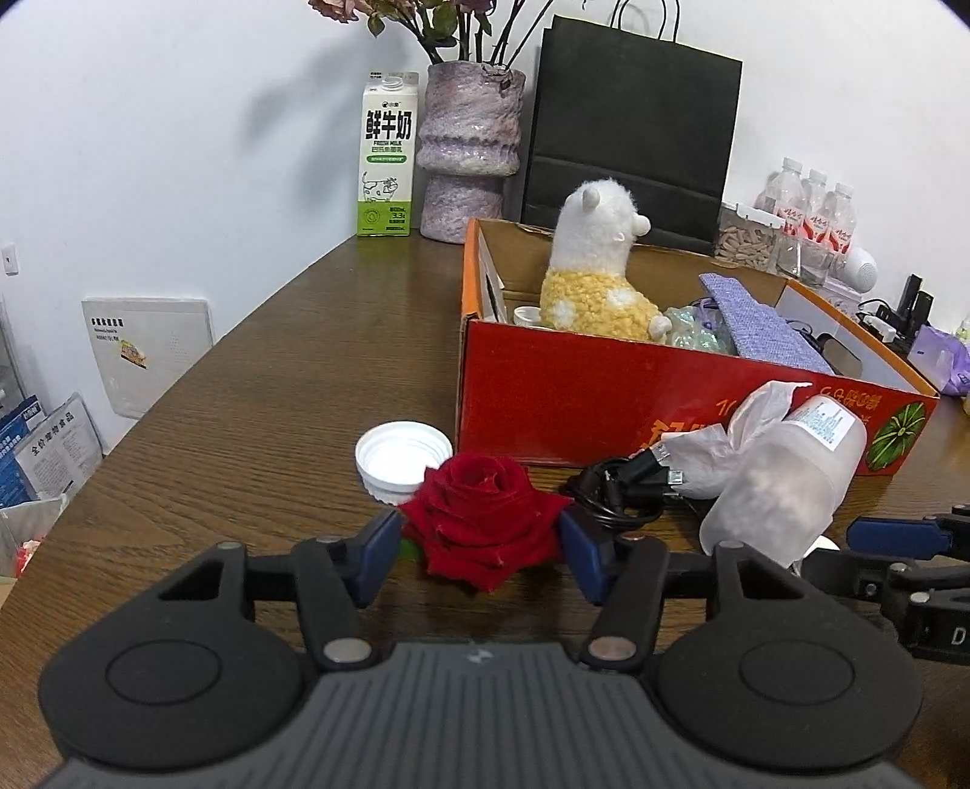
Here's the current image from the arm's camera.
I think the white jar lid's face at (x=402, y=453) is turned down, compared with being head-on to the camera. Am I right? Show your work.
Normal (right, down, forward): x=0.04, y=-0.82, z=-0.58
Result: Nope
